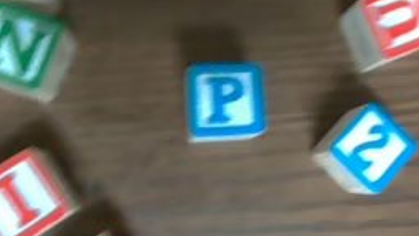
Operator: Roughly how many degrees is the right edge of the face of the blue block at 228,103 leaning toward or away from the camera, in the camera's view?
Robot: 7 degrees away.
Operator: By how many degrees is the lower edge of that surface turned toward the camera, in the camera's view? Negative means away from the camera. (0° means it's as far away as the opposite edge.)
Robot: 8
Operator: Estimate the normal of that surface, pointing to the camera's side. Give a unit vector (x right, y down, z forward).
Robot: [0.09, -0.11, -0.99]
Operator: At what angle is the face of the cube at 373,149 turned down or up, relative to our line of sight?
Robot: 2 degrees up.
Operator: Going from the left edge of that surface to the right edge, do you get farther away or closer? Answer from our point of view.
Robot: Farther away.
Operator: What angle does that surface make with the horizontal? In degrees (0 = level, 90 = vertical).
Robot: 1 degree.
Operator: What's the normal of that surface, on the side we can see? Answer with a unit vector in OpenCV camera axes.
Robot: [0.09, -0.09, -0.99]
